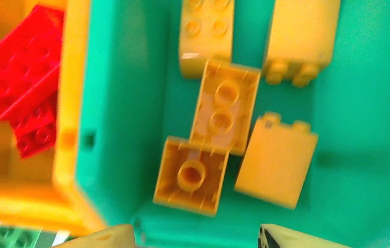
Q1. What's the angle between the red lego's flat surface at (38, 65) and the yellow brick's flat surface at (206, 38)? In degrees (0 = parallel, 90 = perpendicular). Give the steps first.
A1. Normal (right, down, forward): [-0.04, 0.05, -1.00]
Other normal: [-0.14, -0.06, -0.99]
Result: 8 deg

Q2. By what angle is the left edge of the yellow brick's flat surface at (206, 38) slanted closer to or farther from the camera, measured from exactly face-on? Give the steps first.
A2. Normal (right, down, forward): [-0.14, -0.06, -0.99]
Result: 6 deg farther

